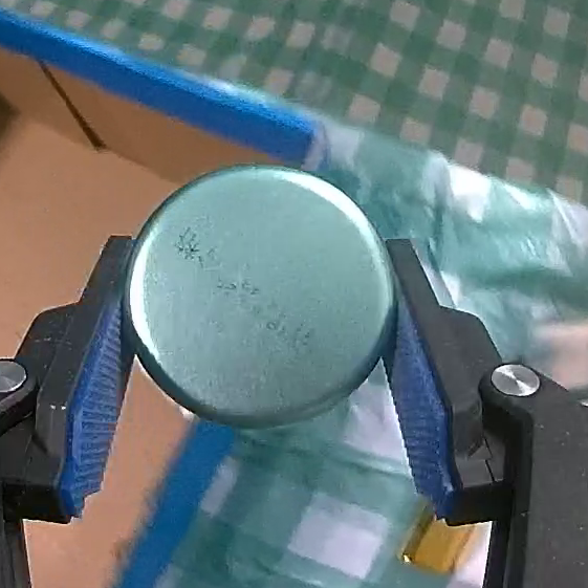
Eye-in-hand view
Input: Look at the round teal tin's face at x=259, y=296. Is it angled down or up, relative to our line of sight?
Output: Up
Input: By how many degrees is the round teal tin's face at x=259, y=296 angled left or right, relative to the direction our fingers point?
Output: 0 degrees
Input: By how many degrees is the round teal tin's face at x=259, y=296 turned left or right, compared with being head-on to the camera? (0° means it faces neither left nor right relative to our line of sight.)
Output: 0 degrees
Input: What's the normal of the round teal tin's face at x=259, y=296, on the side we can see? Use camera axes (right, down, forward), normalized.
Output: (0.05, -0.17, -0.98)
